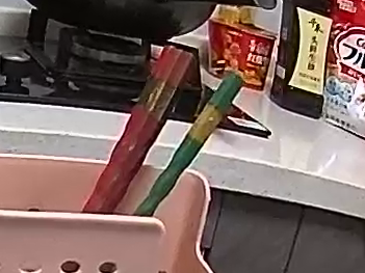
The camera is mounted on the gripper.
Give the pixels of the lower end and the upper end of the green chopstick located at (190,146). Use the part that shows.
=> (139,218) and (238,74)
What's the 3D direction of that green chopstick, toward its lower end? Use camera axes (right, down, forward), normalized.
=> (-0.60, 0.80, -0.01)
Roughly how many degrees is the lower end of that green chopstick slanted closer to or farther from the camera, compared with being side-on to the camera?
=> 0 degrees
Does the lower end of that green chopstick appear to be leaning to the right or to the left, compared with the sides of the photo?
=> left
